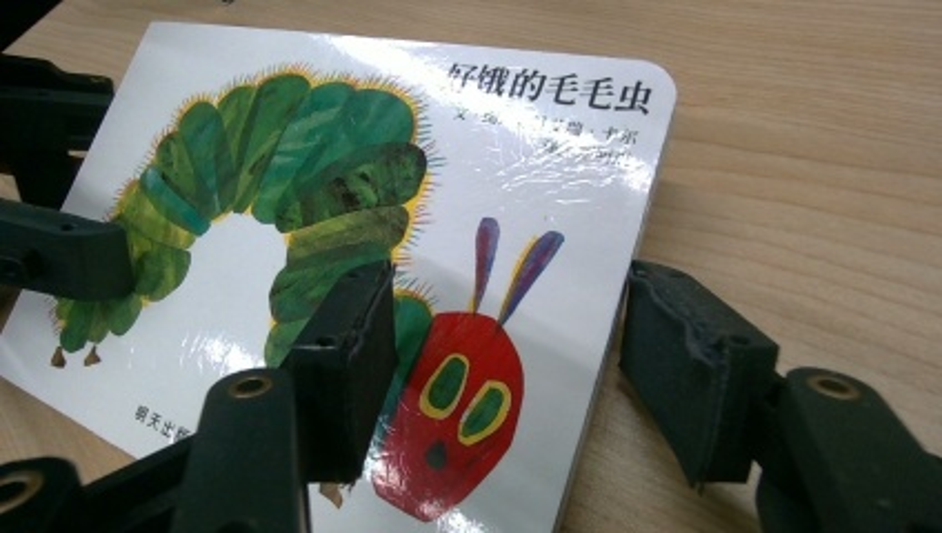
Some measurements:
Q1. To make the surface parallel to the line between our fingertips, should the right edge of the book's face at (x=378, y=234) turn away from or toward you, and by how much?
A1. turn it away from me by 19°

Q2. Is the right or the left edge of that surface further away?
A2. left

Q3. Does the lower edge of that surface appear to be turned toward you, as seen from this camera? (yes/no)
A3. yes

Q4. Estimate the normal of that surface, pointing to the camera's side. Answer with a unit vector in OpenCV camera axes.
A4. x=-0.32, y=-0.23, z=-0.92

